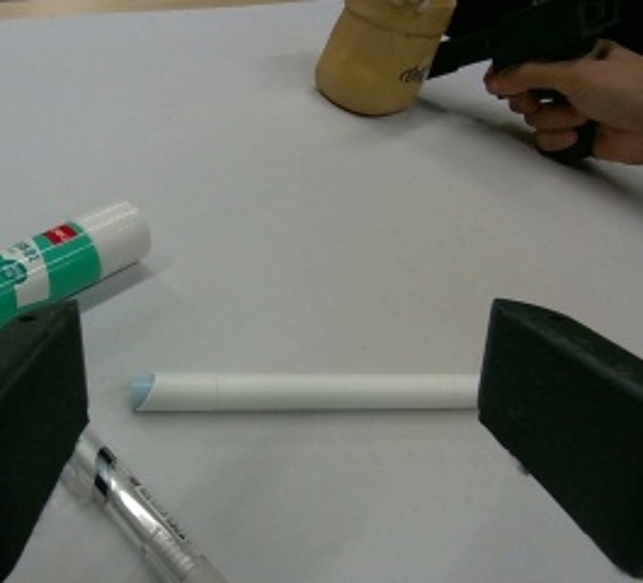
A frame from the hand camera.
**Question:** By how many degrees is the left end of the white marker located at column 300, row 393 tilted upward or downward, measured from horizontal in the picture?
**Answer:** 0 degrees

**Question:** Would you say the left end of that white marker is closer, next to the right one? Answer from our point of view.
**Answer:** yes

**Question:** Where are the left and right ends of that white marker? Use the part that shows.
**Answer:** column 131, row 393 and column 480, row 392

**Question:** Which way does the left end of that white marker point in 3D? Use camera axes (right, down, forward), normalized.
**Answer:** (-0.93, -0.04, -0.36)

